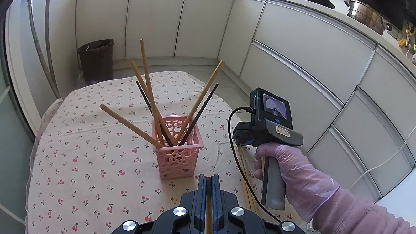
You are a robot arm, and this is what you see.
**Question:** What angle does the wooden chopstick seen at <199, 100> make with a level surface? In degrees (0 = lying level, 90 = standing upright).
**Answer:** 53 deg

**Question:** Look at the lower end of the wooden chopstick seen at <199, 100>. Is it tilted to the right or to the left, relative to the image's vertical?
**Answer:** to the left

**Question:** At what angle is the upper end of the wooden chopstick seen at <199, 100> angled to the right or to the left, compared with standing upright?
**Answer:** to the right by 21 deg

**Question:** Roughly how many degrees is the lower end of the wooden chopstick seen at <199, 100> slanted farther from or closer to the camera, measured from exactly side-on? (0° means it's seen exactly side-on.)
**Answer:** farther from the camera by 1 deg

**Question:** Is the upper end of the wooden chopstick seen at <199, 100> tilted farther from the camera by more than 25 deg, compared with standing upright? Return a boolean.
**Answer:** true

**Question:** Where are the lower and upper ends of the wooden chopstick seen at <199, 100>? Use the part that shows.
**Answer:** <175, 142> and <223, 60>

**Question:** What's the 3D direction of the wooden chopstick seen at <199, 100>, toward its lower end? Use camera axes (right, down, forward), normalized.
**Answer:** (-0.50, 0.86, 0.07)

